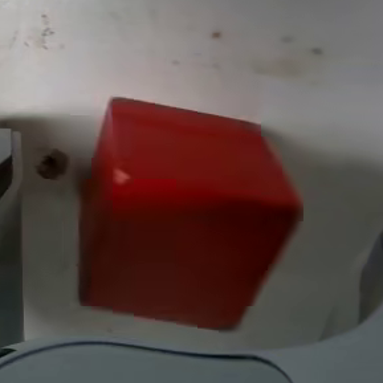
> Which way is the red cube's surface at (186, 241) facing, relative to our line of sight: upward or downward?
Down
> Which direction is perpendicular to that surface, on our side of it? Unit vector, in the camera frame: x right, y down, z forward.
[0.12, 0.57, -0.82]
